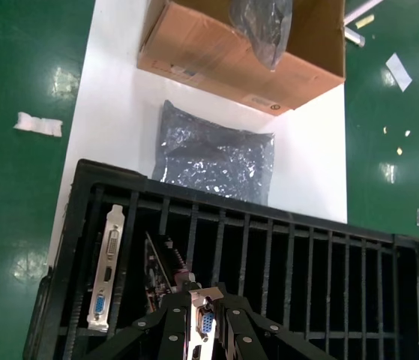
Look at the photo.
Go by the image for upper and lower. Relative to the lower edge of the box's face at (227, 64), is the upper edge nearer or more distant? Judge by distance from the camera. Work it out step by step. Normal (right, down, forward): [-0.11, 0.97, -0.22]
Result: Nearer
